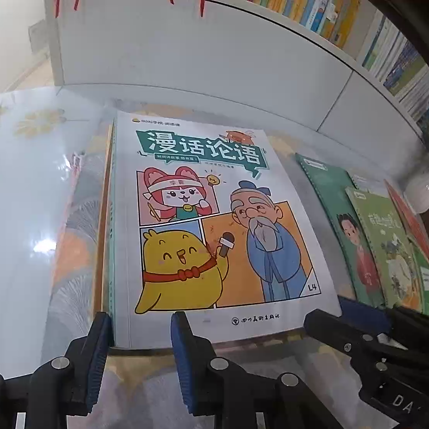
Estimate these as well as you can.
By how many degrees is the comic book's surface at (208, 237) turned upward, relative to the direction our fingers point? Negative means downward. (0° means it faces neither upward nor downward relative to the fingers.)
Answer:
41
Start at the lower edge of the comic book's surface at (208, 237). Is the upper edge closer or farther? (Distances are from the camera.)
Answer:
farther
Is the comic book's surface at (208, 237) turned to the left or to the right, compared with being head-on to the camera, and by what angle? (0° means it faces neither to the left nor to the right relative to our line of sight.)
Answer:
22 degrees to the right
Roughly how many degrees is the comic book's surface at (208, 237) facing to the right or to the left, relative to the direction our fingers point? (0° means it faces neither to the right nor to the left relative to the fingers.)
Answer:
4 degrees to the right
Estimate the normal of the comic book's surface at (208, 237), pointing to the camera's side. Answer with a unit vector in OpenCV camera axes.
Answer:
(0.33, -0.58, -0.75)
